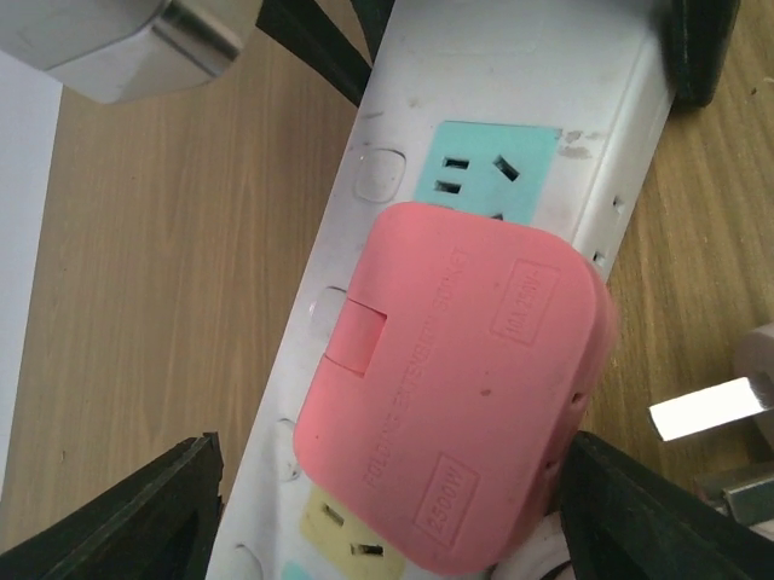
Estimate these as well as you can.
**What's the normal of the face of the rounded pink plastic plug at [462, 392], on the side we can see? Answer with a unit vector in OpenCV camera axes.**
(-0.58, -0.20, -0.79)

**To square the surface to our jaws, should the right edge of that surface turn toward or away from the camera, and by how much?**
turn it 35 degrees away from the camera

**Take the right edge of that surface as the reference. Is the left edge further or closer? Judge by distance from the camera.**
further

